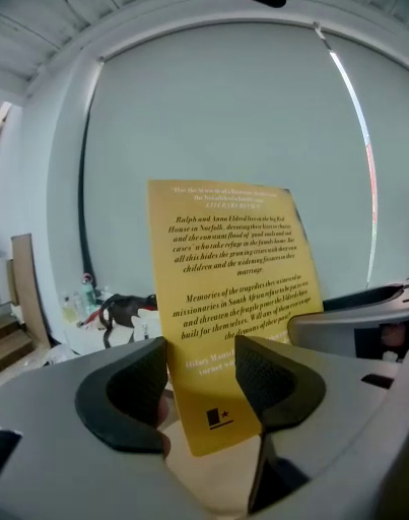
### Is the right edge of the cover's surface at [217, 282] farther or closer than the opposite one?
Farther.

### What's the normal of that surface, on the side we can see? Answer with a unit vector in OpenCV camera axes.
(0.27, -0.25, -0.93)

